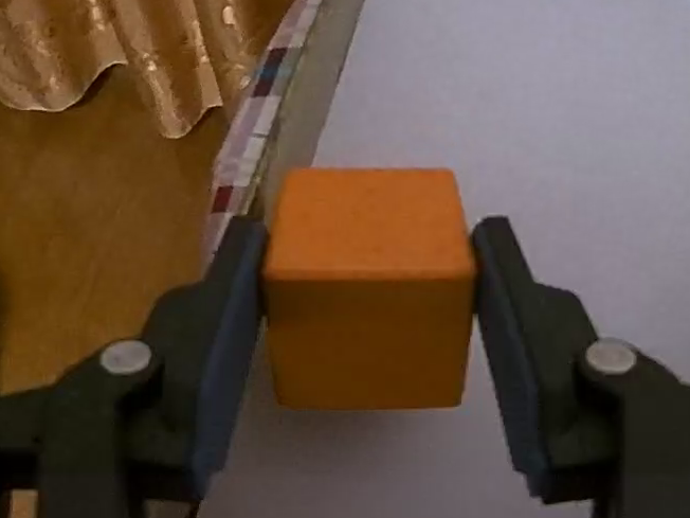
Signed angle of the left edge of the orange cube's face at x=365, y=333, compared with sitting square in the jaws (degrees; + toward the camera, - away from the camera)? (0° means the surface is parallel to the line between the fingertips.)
-3

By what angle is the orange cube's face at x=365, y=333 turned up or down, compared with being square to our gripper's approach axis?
Down by 8°.

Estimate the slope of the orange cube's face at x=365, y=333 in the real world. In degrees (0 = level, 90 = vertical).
65°.

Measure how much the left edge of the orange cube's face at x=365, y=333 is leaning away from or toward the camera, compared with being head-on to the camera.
Away by 4°.

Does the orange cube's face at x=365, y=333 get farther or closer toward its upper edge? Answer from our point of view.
Closer.

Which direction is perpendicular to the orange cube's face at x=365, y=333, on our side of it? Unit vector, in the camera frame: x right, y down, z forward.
[-0.07, 0.64, -0.77]

